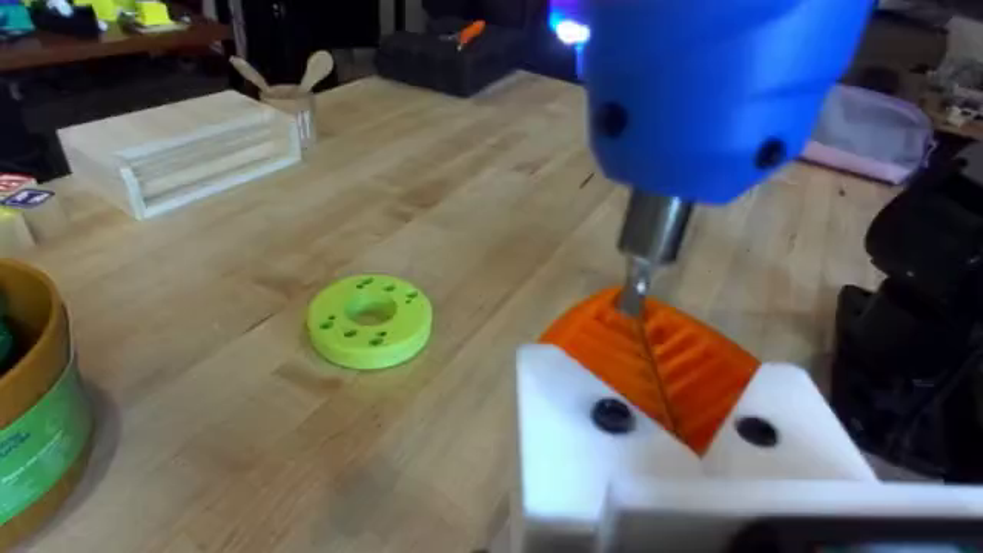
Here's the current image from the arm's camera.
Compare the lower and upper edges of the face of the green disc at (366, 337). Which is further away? Upper
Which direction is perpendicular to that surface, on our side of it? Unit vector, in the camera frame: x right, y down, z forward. (0.06, -0.79, -0.61)
